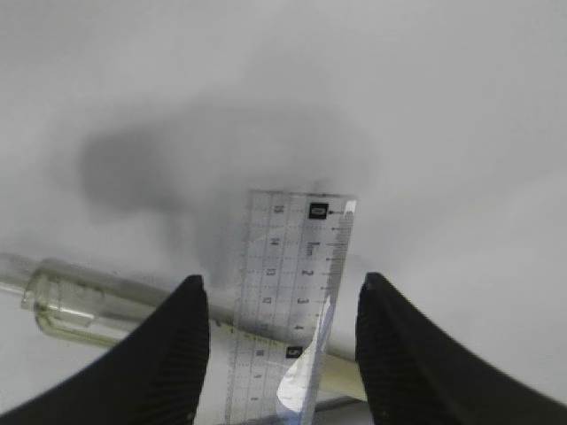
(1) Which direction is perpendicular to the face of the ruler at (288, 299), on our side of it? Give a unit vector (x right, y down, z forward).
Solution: (0.01, 0.44, -0.90)
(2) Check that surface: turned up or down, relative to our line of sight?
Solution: Down
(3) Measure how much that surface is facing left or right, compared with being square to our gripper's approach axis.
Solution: Left by 1°
